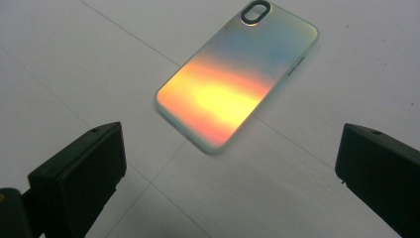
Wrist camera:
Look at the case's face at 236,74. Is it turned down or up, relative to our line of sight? up
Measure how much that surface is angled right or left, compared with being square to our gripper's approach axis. left by 5 degrees
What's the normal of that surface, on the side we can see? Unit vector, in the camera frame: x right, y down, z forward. [-0.06, -0.33, -0.94]
